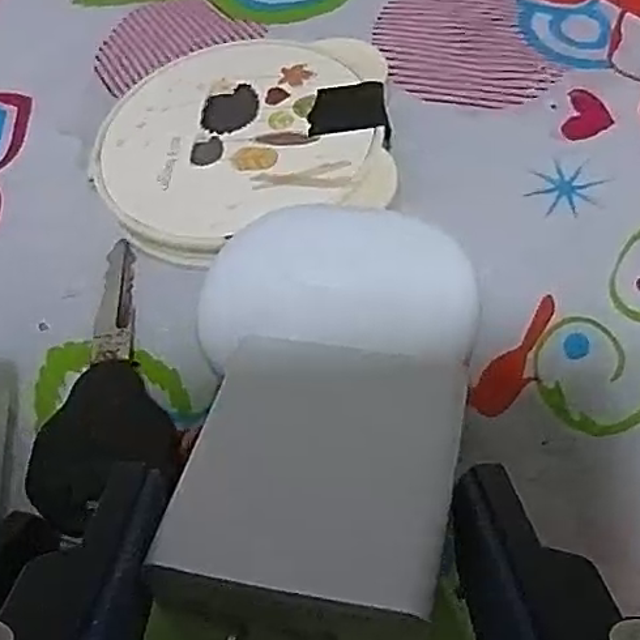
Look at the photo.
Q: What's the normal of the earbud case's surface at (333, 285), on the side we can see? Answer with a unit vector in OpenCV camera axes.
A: [-0.13, -0.60, -0.79]
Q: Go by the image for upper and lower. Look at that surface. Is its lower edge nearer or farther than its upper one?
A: nearer
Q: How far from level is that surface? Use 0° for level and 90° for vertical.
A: 3 degrees
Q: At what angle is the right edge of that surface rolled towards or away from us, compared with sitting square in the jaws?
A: towards by 8 degrees
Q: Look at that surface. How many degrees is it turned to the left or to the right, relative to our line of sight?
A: left by 9 degrees
